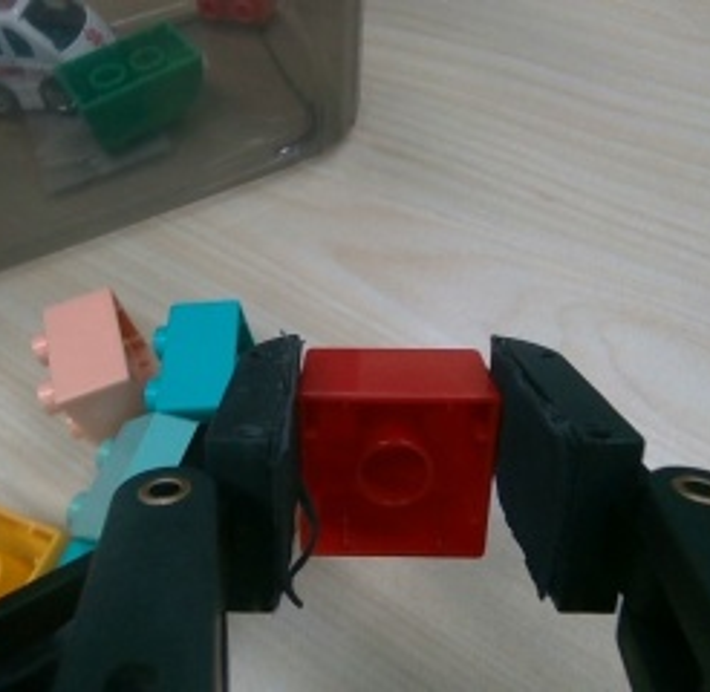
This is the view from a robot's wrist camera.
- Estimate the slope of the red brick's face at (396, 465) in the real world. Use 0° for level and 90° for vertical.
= 48°
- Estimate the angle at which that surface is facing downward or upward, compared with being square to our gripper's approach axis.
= 1° up
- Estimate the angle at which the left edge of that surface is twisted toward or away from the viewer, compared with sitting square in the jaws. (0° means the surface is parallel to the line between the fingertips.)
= 2° away
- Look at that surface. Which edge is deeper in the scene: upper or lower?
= Lower
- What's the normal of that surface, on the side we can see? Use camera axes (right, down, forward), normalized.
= x=-0.01, y=0.29, z=-0.96
